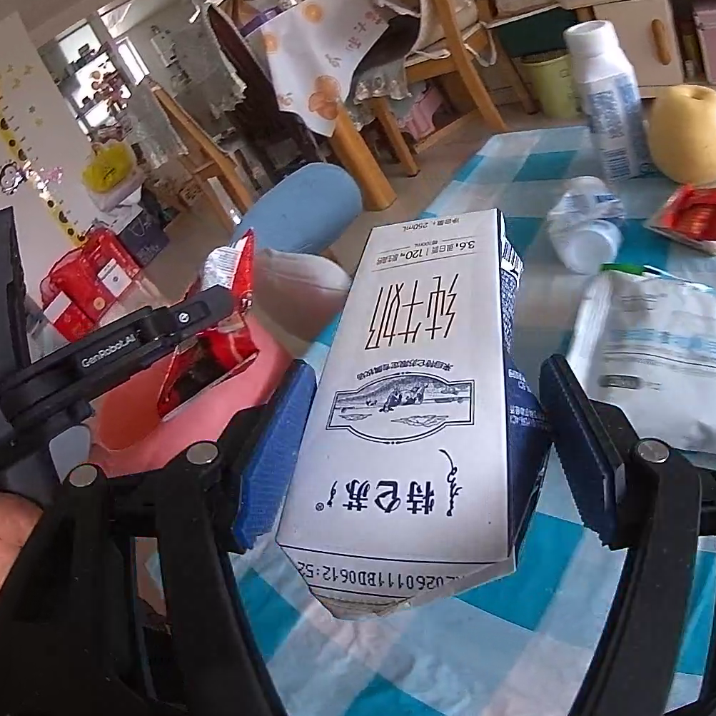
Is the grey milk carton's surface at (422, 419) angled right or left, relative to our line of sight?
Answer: Left.
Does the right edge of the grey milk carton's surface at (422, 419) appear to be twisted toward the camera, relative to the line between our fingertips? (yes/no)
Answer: Yes.
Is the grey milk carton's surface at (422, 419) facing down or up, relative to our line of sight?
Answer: Up.
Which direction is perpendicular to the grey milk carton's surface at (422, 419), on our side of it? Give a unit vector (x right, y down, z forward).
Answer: (-0.35, -0.59, -0.73)
